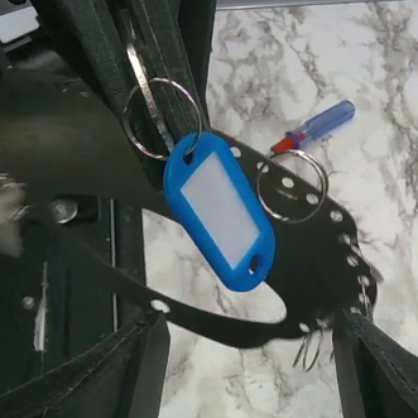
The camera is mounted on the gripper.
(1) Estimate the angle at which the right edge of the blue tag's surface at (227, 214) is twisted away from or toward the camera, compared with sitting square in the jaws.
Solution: away by 48°
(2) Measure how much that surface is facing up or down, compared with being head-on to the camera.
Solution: up by 3°
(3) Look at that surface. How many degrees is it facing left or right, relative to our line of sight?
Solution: right by 43°
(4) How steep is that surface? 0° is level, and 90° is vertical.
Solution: 52°
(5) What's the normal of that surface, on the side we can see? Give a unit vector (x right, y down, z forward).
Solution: x=0.65, y=-0.05, z=-0.75
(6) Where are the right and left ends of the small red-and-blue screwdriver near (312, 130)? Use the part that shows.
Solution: (354, 105) and (271, 154)
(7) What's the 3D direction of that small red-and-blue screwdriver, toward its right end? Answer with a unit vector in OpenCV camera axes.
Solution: x=0.81, y=-0.49, z=0.31
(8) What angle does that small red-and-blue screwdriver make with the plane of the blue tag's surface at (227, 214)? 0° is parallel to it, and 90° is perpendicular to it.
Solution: 19°
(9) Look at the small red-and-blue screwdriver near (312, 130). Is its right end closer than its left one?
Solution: no
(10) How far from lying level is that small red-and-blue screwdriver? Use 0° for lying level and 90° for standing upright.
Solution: 1°
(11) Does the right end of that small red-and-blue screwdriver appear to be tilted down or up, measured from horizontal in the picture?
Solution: up
